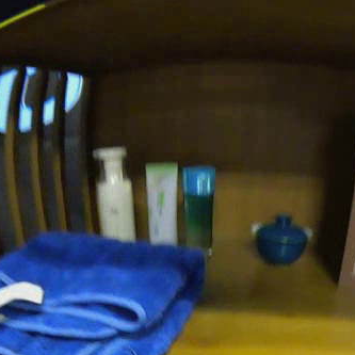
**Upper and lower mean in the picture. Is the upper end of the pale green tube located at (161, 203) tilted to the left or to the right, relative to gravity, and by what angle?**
right by 2 deg

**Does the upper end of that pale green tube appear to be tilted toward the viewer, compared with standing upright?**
no

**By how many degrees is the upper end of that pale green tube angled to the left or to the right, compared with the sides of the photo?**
left by 1 deg

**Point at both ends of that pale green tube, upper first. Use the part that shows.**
(161, 162) and (163, 245)

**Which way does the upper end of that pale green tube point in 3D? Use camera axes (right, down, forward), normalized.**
[-0.03, -1.00, 0.02]

